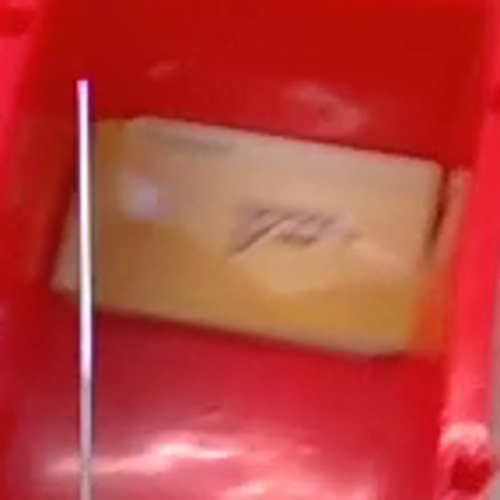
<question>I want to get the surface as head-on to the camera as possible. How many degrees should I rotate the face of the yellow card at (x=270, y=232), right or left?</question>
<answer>turn it 3 deg left</answer>
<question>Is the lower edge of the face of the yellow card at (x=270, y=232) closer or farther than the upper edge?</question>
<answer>closer</answer>
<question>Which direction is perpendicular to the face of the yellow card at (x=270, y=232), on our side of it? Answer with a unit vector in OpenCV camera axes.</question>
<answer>[0.03, -0.43, -0.90]</answer>
